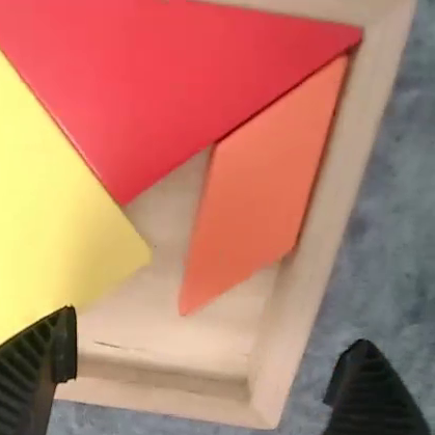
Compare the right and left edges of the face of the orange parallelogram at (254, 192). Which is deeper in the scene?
the right edge
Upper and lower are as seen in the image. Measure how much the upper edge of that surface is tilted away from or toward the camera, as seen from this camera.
toward the camera by 13°
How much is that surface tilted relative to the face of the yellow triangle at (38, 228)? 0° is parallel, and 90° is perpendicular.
1°
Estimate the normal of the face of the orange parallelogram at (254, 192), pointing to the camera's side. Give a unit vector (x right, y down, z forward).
x=0.16, y=0.27, z=-0.95
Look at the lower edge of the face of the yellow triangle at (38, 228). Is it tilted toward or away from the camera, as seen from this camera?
away from the camera
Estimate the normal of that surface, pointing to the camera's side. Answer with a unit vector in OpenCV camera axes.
x=0.14, y=0.29, z=-0.95
